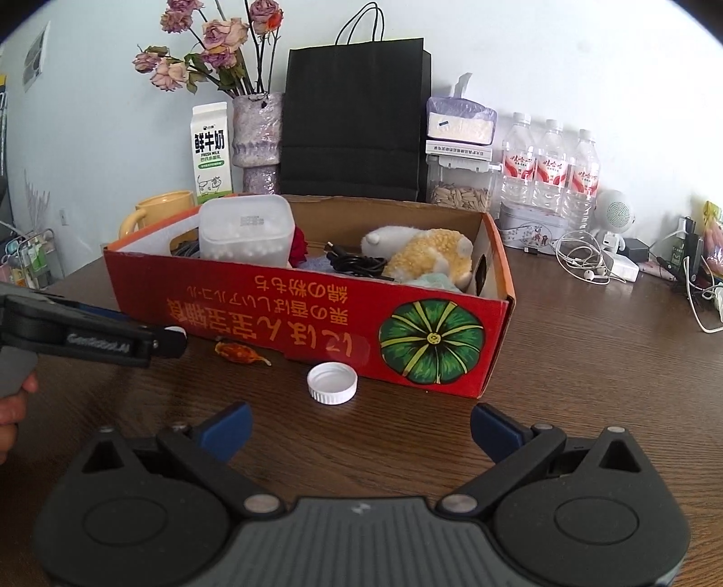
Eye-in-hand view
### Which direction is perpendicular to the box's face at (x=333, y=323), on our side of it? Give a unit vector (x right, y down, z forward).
(-0.28, 0.47, -0.84)

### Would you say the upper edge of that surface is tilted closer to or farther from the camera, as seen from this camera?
closer to the camera

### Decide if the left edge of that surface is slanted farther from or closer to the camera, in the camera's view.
farther from the camera

